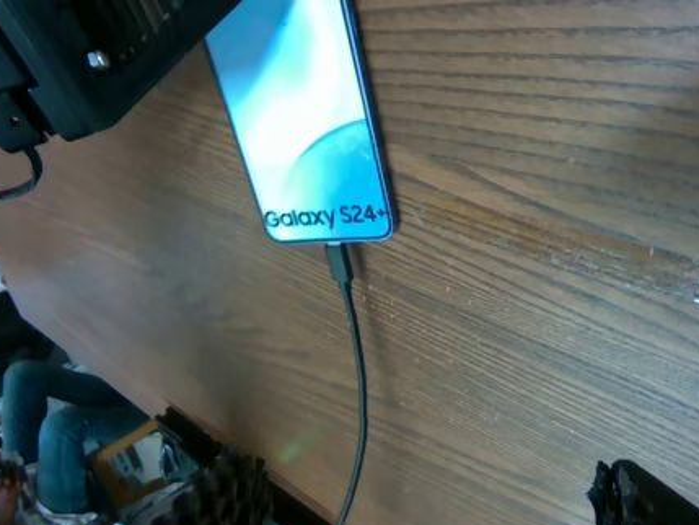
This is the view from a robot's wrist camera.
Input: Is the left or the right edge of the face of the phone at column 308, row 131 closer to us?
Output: the right edge
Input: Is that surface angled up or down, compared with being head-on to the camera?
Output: down
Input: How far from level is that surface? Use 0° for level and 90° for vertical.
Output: 7 degrees
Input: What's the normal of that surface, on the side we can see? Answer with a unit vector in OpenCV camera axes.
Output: [-0.59, 0.40, -0.70]
